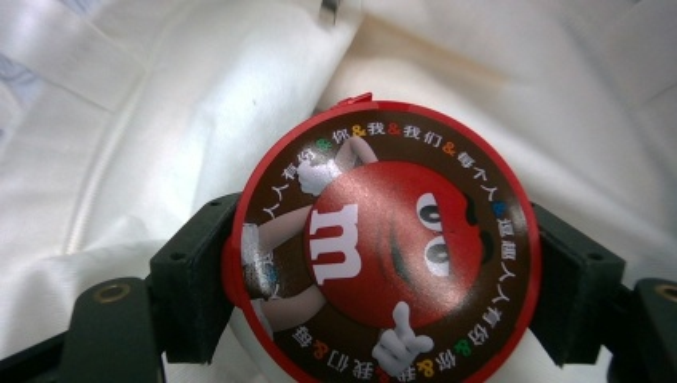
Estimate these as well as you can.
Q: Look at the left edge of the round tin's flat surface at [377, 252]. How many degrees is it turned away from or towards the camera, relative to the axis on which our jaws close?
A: Away from the camera by 1°
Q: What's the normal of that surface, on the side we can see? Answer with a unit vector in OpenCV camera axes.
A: (-0.01, -0.23, -0.97)
